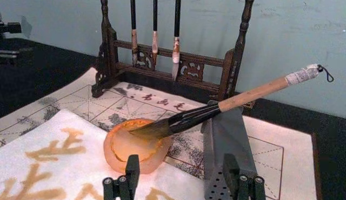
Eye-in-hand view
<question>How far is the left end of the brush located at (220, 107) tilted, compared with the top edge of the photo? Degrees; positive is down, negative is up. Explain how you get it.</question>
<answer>Ends: left (132, 140); right (322, 67)
Result: 21</answer>
